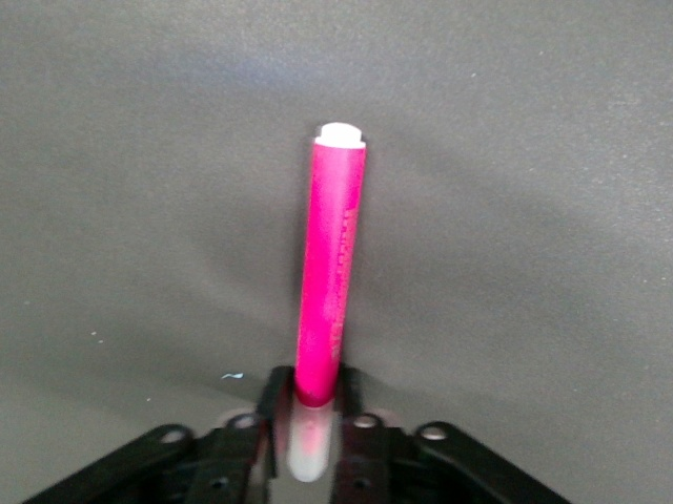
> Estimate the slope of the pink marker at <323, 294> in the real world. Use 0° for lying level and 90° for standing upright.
1 degree
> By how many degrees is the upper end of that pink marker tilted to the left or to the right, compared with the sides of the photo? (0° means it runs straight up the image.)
right by 5 degrees
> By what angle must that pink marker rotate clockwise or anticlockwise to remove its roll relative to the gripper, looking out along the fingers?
turn it anticlockwise by 7 degrees
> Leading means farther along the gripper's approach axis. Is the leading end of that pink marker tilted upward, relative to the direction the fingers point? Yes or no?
no
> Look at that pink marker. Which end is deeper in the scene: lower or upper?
lower
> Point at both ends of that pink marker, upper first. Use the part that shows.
<339, 122> and <306, 480>
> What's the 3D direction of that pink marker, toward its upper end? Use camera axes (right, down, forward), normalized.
[0.10, -0.94, -0.33]
